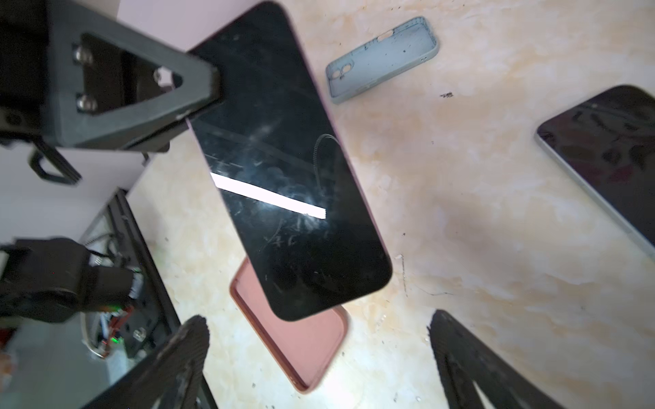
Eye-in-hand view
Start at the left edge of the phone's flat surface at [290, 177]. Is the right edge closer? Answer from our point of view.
Yes
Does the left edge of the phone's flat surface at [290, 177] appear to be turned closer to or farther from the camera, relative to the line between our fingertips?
Farther
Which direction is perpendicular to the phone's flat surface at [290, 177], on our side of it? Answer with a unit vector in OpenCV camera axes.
(-0.12, 0.13, -0.98)
